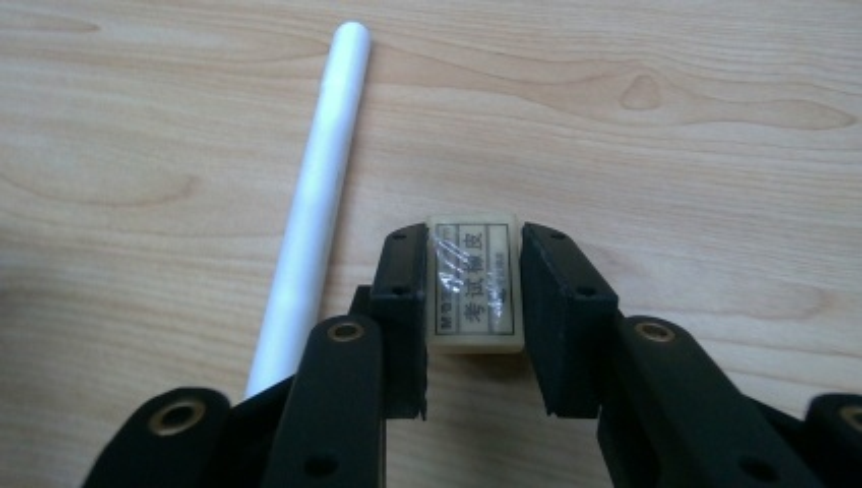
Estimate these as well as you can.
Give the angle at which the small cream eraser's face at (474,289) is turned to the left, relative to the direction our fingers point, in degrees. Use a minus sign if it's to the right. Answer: 3
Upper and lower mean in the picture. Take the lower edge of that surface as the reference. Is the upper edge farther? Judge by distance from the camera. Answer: yep
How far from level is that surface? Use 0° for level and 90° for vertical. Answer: 4 degrees
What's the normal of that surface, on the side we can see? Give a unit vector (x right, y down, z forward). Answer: x=-0.03, y=-0.35, z=-0.93
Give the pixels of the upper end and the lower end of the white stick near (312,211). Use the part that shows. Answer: (356,23) and (271,398)
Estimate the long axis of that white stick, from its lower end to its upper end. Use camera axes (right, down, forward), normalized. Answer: x=0.09, y=-0.91, z=0.40
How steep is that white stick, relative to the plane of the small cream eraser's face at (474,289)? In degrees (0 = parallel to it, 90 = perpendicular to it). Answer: 3 degrees
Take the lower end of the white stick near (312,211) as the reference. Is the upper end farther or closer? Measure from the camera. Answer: farther
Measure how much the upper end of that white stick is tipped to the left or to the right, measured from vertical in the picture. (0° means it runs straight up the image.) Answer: to the right by 13 degrees
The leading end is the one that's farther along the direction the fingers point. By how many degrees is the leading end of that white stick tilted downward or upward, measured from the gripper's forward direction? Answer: upward by 48 degrees
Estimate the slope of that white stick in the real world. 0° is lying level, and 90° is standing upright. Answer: 0 degrees
